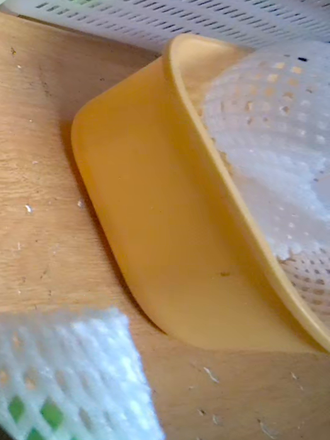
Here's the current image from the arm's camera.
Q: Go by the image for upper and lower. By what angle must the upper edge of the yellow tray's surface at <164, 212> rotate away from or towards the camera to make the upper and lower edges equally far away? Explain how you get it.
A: Normal (right, down, forward): (-0.52, 0.11, -0.85)
Result: Turn it away from the camera by 7°.
